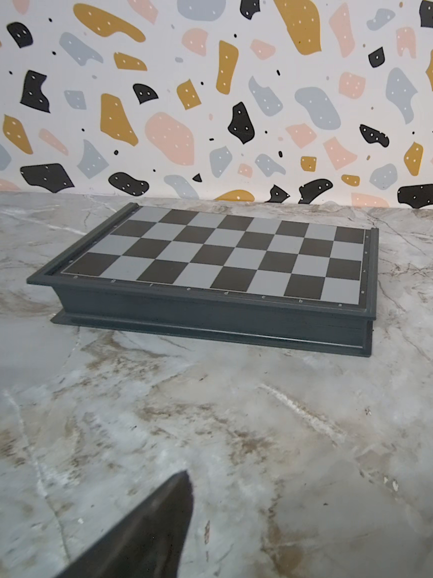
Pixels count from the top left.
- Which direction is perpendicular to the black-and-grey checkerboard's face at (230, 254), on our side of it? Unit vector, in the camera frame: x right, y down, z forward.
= [-0.18, -0.79, -0.59]
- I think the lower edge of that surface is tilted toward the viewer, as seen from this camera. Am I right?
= Yes
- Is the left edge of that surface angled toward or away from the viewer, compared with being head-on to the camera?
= Away
